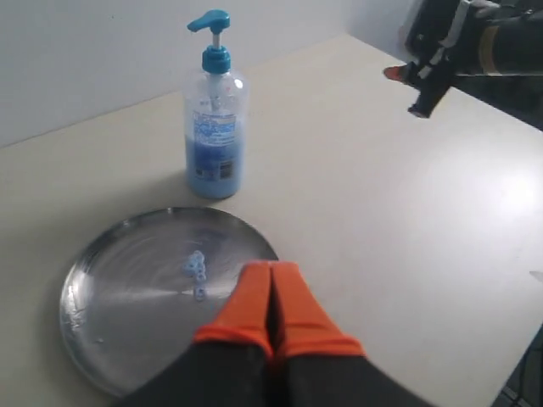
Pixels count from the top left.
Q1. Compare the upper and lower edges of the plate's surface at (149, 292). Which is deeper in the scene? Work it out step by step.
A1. Normal (right, down, forward): [0.14, -0.70, -0.70]
Result: The upper edge.

